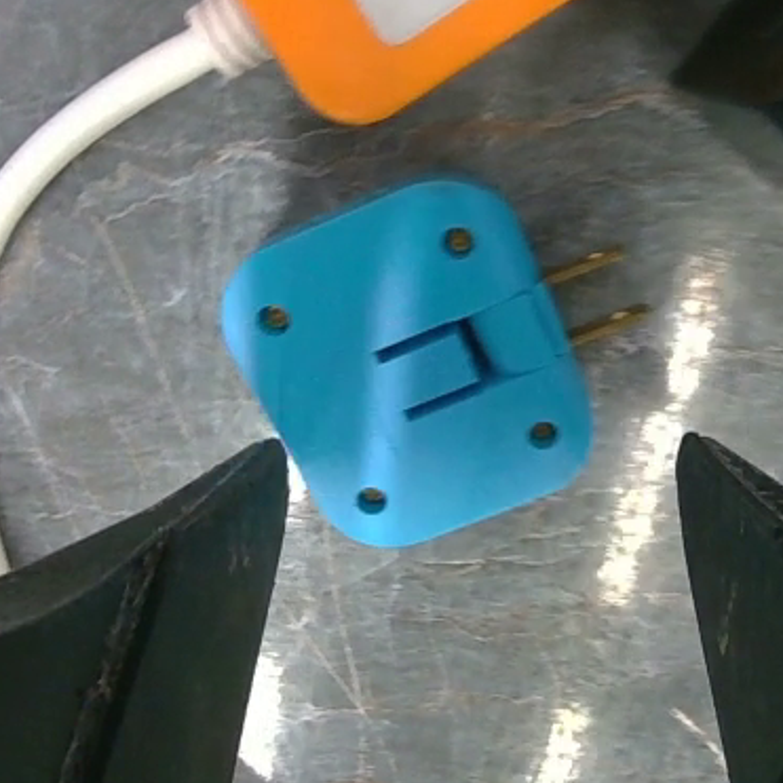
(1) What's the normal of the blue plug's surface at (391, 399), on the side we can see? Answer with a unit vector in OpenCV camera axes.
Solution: x=-0.08, y=0.39, z=-0.92
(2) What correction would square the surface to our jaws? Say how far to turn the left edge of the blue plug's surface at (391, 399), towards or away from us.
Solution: Turn it 2 degrees away from us
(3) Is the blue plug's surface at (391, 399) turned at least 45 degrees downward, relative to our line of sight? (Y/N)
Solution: N
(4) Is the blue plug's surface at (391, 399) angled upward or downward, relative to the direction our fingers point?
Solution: Up
